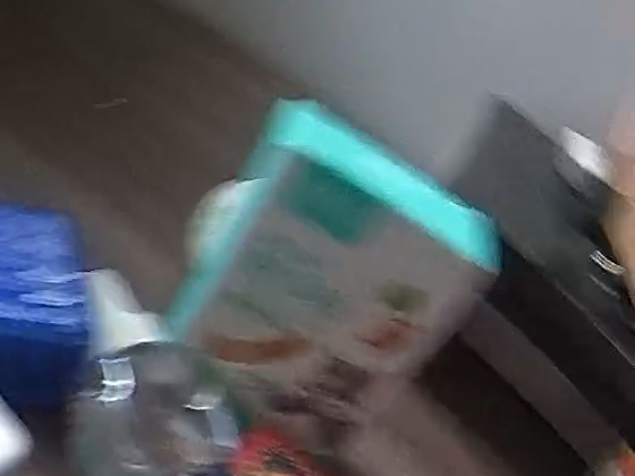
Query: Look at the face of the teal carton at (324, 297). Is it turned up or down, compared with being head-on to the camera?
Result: down
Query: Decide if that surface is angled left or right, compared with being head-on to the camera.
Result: left
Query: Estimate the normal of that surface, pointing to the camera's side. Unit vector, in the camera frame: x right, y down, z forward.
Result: (-0.13, 0.44, -0.89)
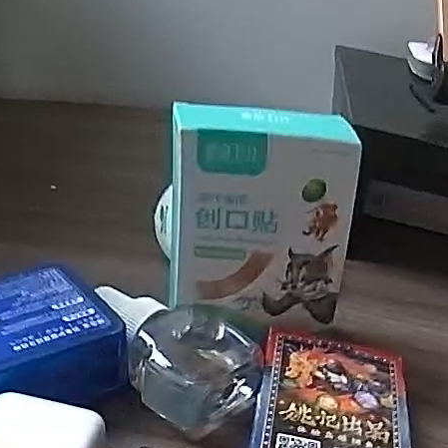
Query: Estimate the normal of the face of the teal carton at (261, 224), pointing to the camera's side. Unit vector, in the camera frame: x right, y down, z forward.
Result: (0.10, 0.41, -0.91)
